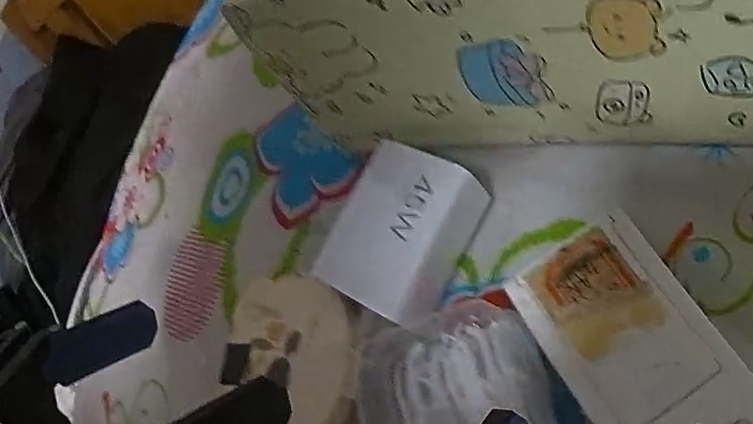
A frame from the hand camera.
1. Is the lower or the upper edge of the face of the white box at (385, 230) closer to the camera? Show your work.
Normal (right, down, forward): (-0.56, -0.40, -0.72)
Result: the lower edge
